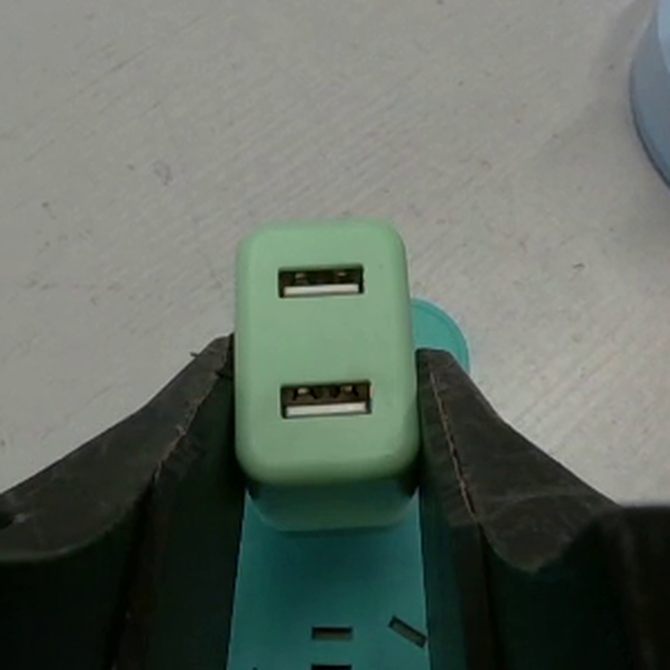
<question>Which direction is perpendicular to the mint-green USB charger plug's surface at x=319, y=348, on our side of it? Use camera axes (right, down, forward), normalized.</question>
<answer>[-0.03, -0.38, -0.92]</answer>
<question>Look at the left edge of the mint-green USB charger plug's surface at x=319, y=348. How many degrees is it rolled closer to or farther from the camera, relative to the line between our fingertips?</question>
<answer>1° closer to the camera</answer>
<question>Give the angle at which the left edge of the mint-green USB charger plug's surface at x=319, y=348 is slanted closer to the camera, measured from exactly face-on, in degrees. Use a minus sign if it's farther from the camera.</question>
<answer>-3</answer>
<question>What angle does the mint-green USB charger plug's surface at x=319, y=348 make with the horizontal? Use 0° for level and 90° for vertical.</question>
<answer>3°</answer>
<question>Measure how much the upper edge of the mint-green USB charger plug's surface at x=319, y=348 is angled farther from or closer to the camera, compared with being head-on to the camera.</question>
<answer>21° farther from the camera</answer>
